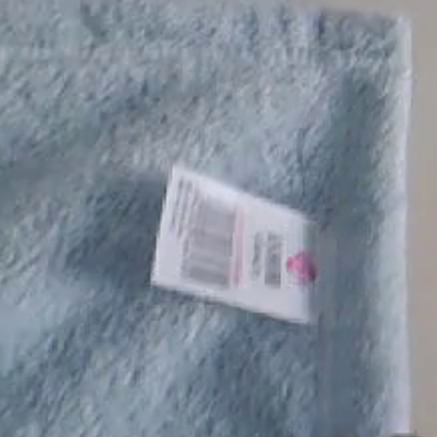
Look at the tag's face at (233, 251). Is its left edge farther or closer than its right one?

Closer.

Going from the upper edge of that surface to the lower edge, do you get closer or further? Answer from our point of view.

Closer.

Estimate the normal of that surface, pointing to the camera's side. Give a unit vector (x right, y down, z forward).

[0.38, -0.35, -0.86]

